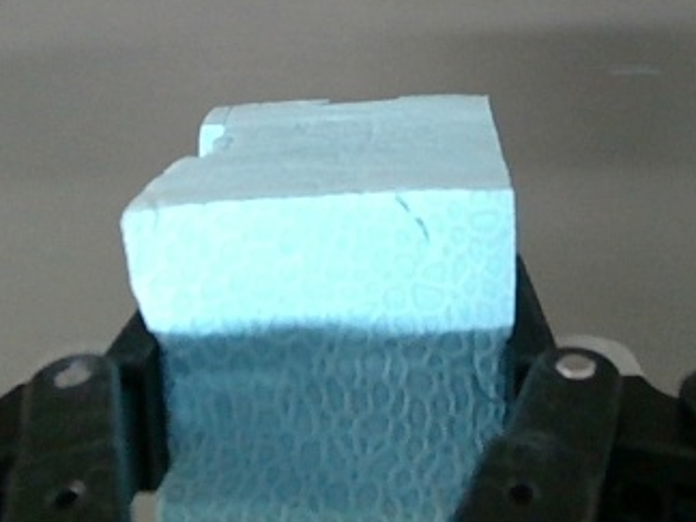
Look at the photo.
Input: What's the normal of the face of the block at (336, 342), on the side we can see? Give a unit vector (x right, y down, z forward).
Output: x=-0.05, y=0.42, z=-0.90
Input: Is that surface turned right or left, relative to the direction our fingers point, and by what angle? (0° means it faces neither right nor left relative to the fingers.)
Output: 1 degree right.
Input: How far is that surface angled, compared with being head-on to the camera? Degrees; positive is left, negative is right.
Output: 4
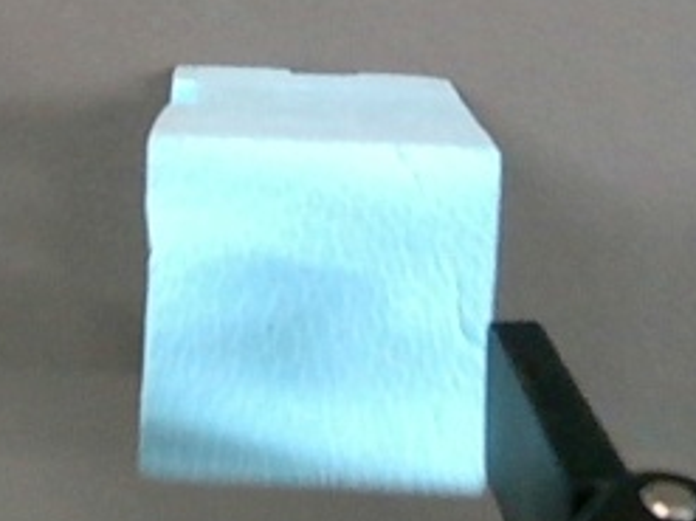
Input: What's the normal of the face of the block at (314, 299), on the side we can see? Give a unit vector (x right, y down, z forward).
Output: x=0.08, y=0.31, z=-0.95
